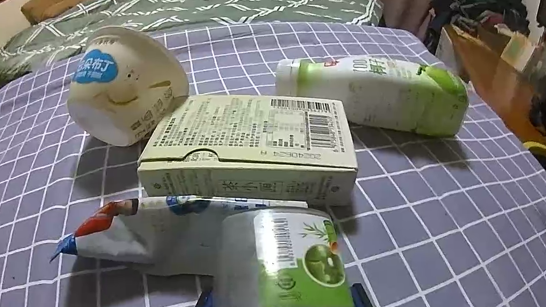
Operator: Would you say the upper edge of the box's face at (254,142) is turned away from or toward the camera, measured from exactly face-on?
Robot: Away
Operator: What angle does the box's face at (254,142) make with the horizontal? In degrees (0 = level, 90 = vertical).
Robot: 2°
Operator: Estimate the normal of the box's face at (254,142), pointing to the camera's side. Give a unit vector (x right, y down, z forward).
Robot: [0.03, -0.76, -0.65]
